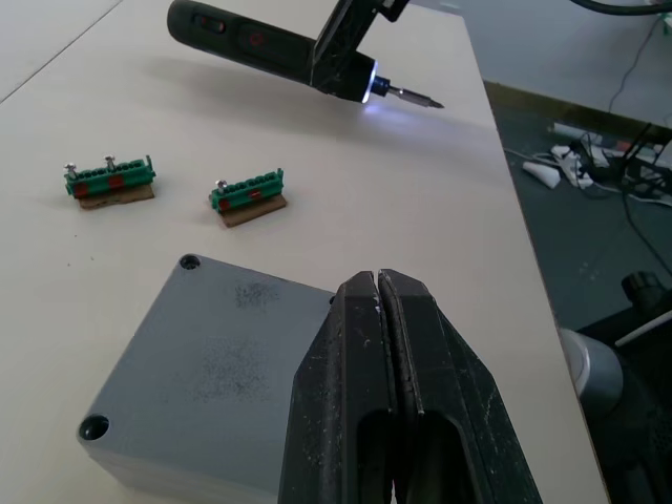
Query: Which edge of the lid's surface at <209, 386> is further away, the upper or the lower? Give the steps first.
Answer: Normal (right, down, forward): x=0.18, y=-0.66, z=-0.73
Result: Upper
